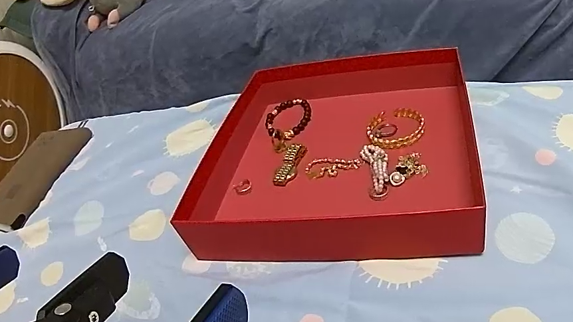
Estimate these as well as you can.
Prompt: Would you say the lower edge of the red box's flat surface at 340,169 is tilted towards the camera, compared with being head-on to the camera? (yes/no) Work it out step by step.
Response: Normal (right, down, forward): (-0.30, -0.74, -0.61)
Result: yes

